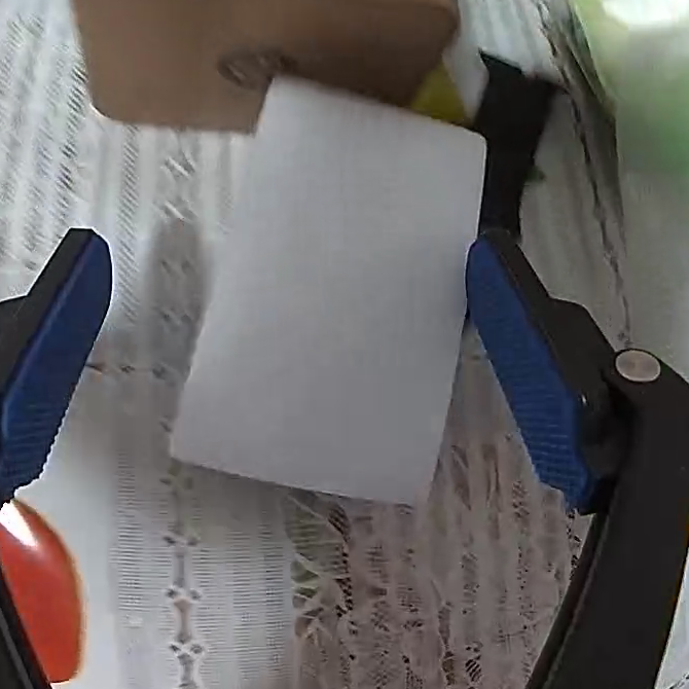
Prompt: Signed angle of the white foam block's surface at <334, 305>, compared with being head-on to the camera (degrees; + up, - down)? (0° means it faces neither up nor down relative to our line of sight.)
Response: 8

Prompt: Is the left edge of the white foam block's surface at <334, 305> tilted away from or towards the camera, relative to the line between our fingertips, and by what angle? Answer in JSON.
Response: {"direction": "towards", "degrees": 8}

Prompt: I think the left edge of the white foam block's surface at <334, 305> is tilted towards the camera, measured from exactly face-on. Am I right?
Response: yep

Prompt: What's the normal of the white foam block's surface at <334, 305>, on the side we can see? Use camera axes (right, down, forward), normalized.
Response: x=0.24, y=-0.07, z=-0.97

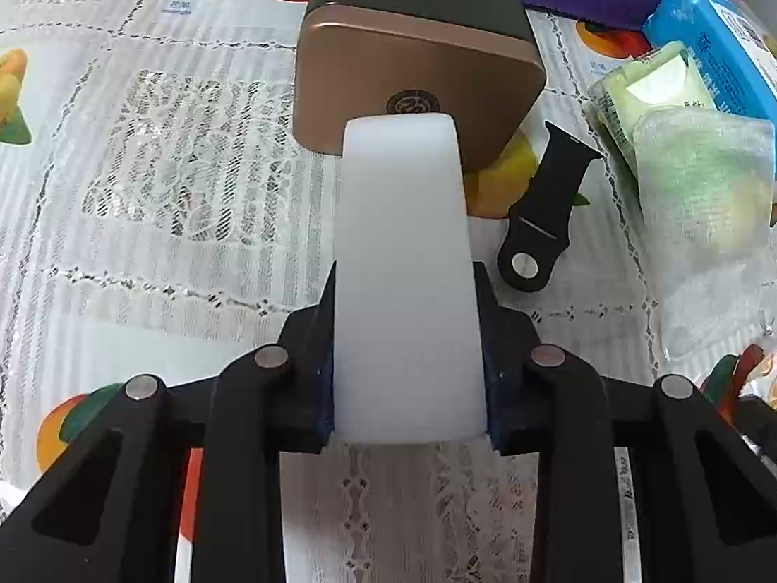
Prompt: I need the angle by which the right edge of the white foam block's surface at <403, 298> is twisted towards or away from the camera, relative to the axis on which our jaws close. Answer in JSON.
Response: {"direction": "towards", "degrees": 1}

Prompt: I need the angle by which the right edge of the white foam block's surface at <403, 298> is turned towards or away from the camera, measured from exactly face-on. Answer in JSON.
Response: {"direction": "none", "degrees": 0}

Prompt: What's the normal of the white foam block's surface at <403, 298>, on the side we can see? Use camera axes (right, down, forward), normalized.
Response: x=-0.03, y=-0.32, z=-0.95

